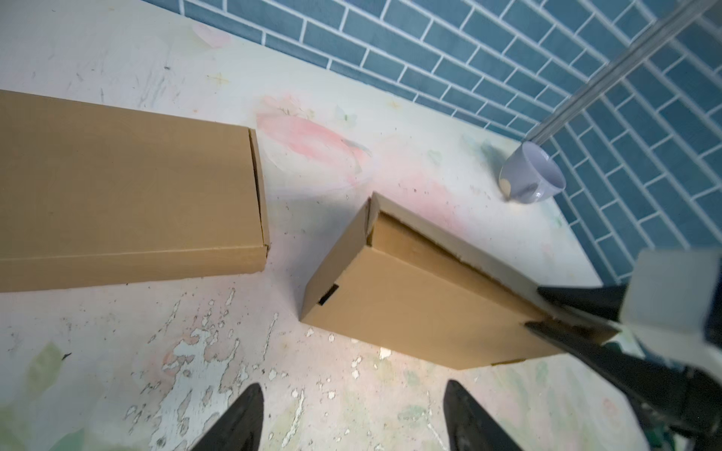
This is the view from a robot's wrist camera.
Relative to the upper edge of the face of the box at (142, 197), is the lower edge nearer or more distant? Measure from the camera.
nearer
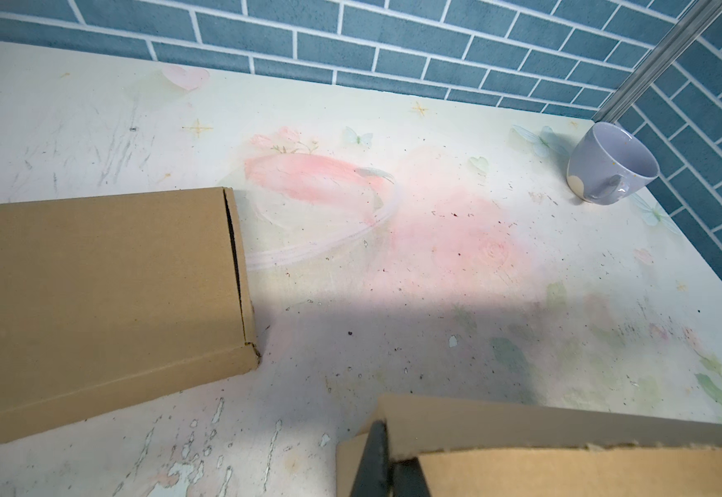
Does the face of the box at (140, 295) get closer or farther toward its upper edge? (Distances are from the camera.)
farther
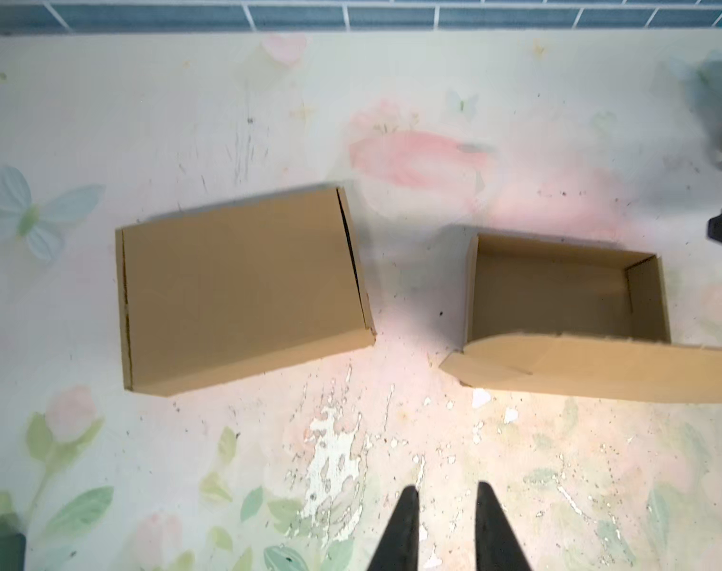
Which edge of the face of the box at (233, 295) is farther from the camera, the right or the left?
left
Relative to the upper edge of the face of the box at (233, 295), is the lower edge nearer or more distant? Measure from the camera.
nearer
